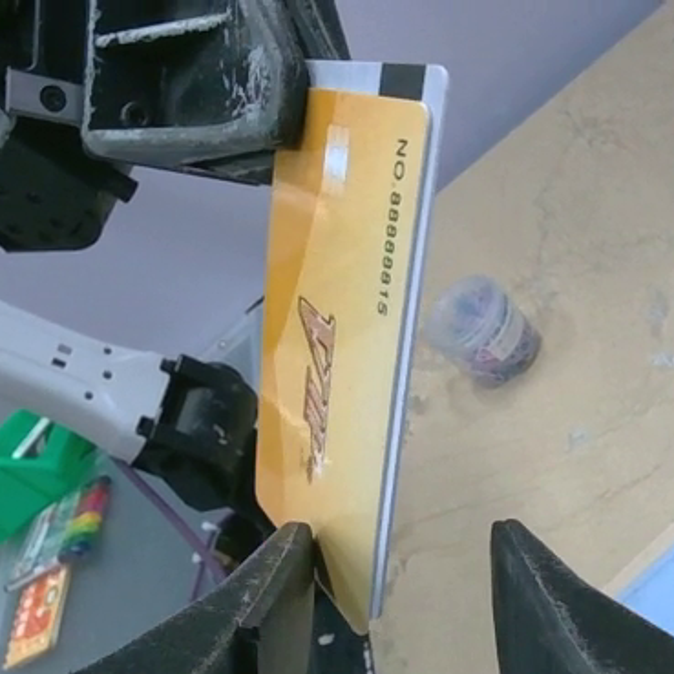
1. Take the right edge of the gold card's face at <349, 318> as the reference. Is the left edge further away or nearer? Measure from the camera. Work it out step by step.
Normal (right, down, forward): x=-0.86, y=-0.01, z=-0.51
Result: further away
